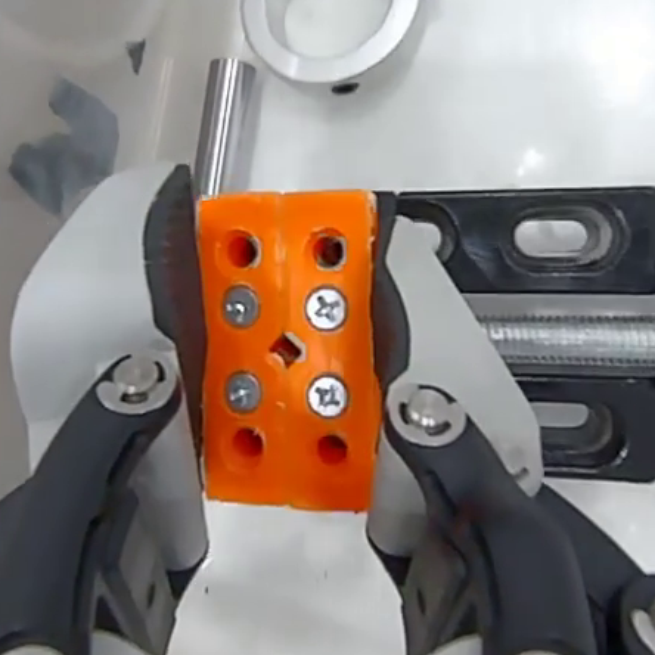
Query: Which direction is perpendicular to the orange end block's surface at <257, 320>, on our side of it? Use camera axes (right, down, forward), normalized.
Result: (-0.18, 0.06, -0.98)
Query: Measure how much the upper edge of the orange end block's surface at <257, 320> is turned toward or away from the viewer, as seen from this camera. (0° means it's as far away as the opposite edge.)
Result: Toward by 3 deg.
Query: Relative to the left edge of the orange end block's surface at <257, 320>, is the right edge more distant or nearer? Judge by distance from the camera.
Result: Nearer.
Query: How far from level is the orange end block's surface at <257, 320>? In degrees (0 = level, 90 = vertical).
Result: 3 deg.
